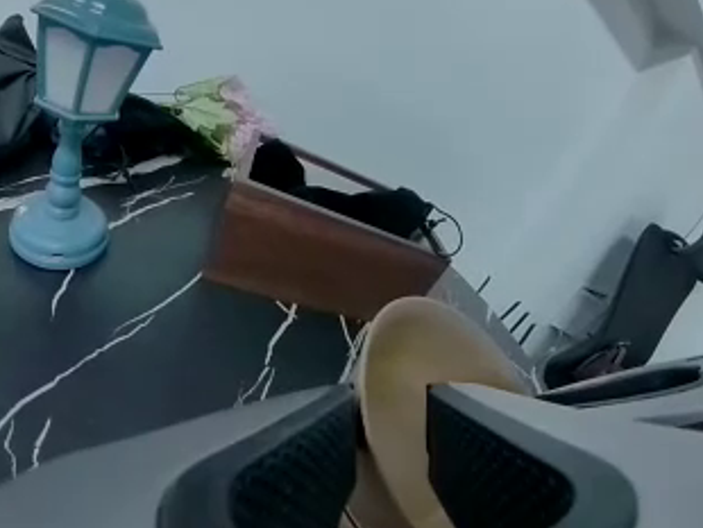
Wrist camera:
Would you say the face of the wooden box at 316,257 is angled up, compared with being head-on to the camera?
no

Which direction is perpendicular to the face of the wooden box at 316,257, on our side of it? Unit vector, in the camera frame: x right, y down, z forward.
(0.16, 0.62, -0.77)

